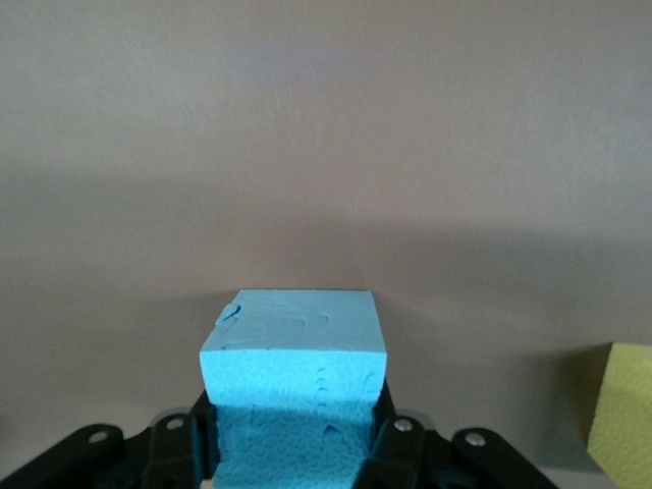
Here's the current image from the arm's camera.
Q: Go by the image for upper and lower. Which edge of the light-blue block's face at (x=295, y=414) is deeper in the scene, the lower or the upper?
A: lower
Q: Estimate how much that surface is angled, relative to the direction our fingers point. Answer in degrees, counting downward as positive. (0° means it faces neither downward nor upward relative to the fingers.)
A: 5
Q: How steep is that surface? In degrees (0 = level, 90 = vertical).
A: 0 deg
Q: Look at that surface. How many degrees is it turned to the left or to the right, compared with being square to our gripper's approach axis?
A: 0 deg
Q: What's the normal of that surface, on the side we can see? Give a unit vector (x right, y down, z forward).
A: (0.00, 0.20, -0.98)
